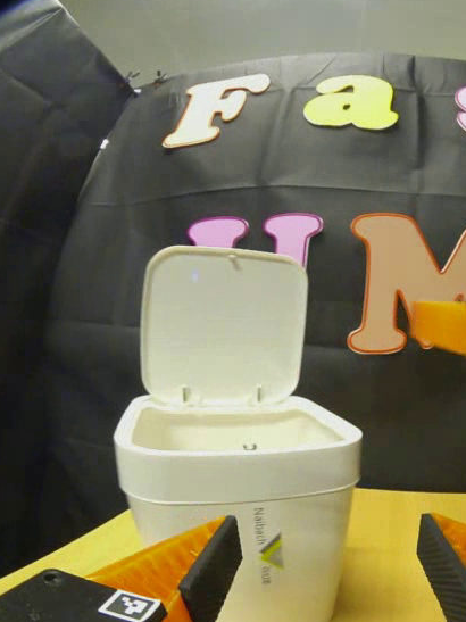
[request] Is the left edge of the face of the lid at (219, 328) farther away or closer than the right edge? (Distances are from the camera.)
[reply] Closer
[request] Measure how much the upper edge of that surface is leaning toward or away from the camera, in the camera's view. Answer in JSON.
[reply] {"direction": "toward", "degrees": 6}
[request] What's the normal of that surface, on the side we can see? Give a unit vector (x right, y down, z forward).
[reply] x=0.23, y=0.05, z=-0.97
